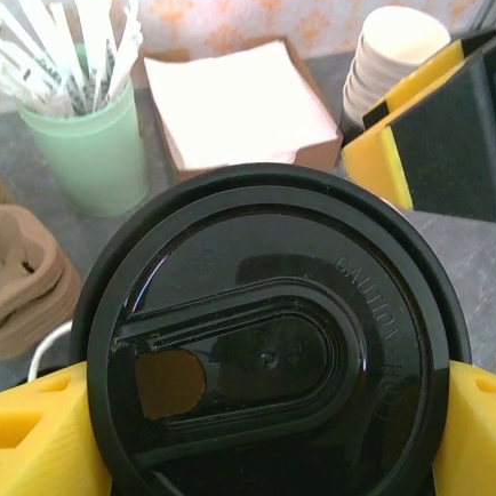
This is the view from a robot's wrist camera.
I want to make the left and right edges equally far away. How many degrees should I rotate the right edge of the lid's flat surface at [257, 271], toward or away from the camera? 0°.
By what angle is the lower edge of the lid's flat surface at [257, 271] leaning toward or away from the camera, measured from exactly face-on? Toward the camera by 7°.
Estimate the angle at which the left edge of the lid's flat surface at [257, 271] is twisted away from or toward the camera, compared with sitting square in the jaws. Toward the camera by 3°.
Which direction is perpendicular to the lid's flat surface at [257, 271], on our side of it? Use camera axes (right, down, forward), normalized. (-0.02, -0.18, -0.98)
